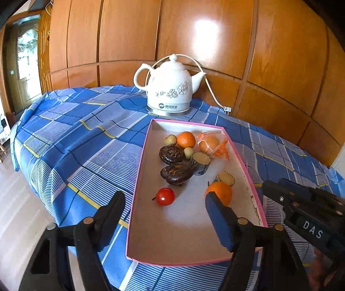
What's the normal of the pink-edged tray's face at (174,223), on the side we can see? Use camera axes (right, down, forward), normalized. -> x=0.13, y=-0.79, z=-0.60
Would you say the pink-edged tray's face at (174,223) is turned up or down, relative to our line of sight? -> Up.
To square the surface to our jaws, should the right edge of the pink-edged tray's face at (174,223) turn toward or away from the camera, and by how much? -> Turn it 4° toward the camera.
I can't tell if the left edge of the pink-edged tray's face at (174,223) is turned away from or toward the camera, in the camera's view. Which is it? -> Toward the camera.
